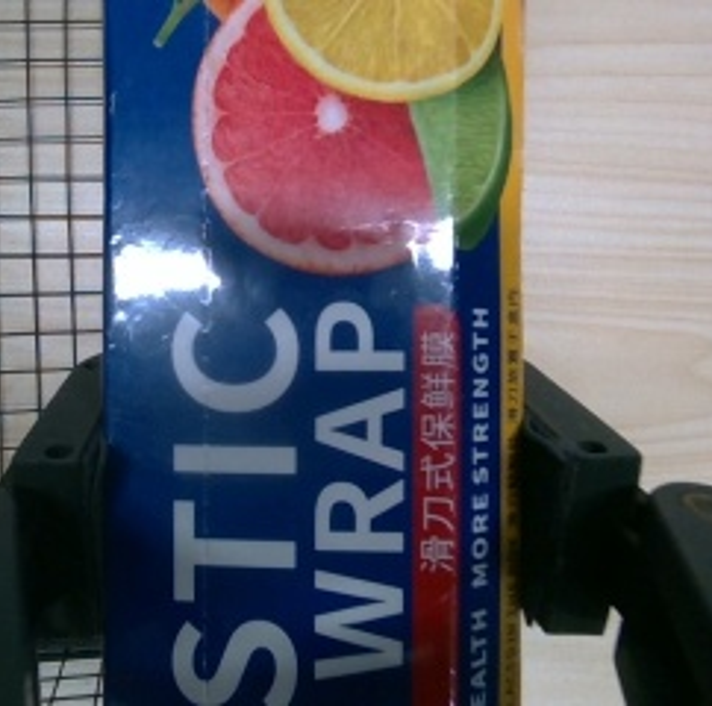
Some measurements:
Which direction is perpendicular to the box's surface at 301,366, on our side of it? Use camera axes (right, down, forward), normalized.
x=0.16, y=0.00, z=-0.99
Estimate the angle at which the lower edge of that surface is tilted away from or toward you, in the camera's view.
Away from me by 1°
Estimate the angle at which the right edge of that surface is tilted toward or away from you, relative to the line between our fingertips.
Toward me by 2°
